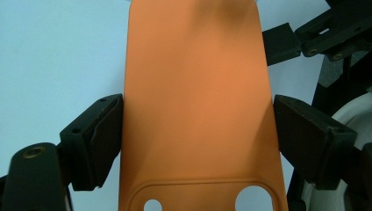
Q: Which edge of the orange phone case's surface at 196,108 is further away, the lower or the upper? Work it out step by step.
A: Normal (right, down, forward): [0.04, -0.24, -0.97]
Result: upper
